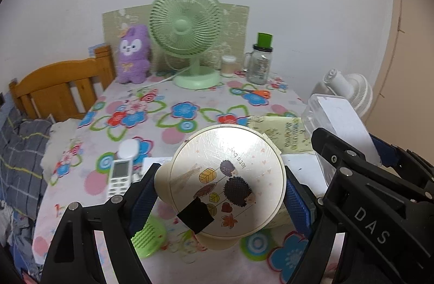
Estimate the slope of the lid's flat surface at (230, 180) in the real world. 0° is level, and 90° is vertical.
36°
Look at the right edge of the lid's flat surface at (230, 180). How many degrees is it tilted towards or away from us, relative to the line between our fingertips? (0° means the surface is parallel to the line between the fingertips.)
0°
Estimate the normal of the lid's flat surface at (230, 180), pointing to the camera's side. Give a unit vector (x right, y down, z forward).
x=0.00, y=-0.14, z=-0.99
